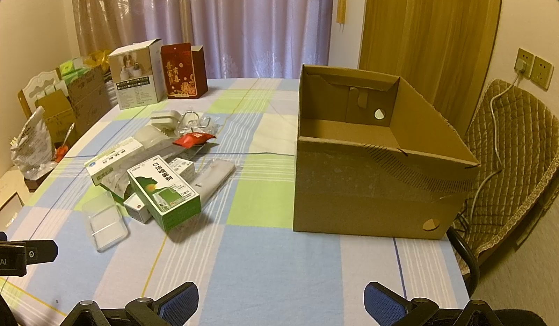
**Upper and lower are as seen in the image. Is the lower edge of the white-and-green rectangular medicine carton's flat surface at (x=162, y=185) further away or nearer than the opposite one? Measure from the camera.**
Nearer

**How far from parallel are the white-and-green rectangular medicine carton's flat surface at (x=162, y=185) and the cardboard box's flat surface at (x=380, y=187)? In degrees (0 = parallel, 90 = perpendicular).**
87 degrees

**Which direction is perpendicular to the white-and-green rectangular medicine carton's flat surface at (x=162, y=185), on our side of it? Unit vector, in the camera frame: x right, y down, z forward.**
[0.14, -0.79, -0.60]

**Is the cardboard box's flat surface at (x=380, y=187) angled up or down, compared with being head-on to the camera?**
Down

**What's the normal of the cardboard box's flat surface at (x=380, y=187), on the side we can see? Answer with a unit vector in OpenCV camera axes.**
[-0.09, 0.56, -0.82]

